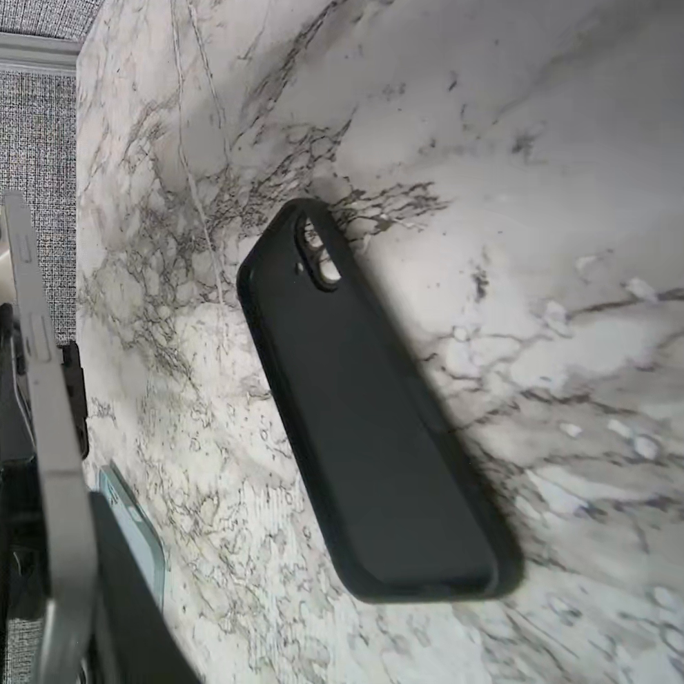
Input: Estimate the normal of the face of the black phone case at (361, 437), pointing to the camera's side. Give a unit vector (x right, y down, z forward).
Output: [-0.74, 0.05, -0.67]
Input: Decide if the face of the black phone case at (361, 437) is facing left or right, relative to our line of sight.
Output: Left
